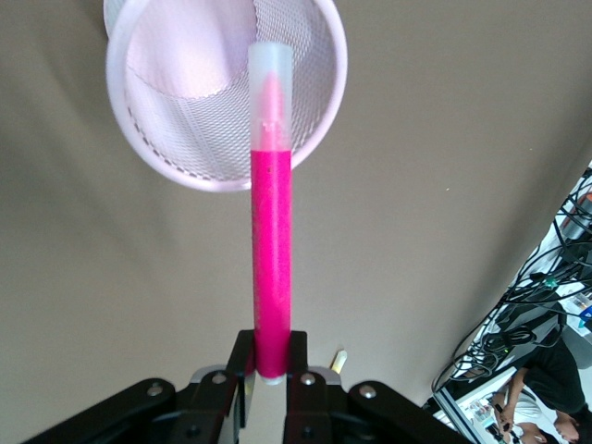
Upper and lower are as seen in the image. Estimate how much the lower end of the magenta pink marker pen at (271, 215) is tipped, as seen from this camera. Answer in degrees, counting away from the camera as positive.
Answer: 12
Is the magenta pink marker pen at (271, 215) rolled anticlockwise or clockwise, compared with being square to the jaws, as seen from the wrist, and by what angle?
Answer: 1 deg clockwise
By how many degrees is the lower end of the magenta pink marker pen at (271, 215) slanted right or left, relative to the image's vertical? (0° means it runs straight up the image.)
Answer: 0 deg
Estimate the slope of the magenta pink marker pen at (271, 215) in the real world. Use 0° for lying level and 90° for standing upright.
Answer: 29 deg
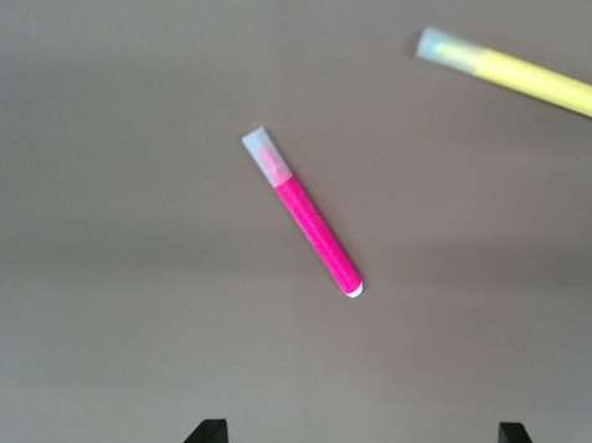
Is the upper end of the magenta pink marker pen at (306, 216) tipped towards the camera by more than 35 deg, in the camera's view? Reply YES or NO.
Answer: NO
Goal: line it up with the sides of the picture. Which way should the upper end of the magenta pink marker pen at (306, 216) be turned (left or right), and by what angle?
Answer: turn it 34 deg right
